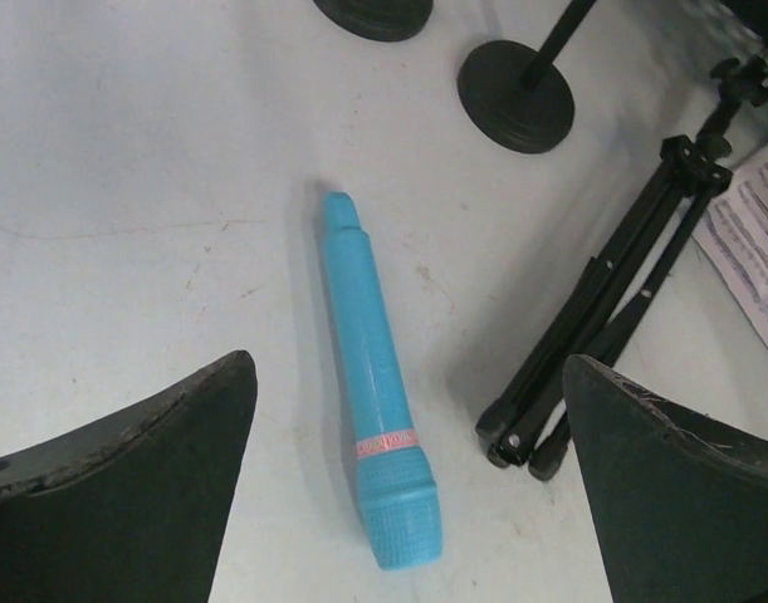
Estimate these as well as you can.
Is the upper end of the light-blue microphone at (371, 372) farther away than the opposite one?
Yes

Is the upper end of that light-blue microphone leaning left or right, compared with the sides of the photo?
Left

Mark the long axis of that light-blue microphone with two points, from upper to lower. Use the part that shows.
(334, 192) and (411, 566)

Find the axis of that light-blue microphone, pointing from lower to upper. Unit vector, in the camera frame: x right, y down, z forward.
[-0.20, -0.91, 0.37]

